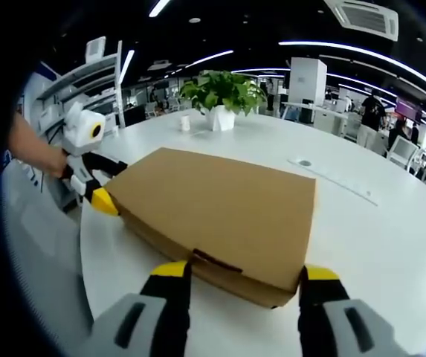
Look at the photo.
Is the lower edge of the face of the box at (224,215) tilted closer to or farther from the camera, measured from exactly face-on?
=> Closer.
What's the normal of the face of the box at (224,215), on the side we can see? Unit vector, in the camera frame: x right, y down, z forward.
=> [-0.11, -0.83, -0.54]
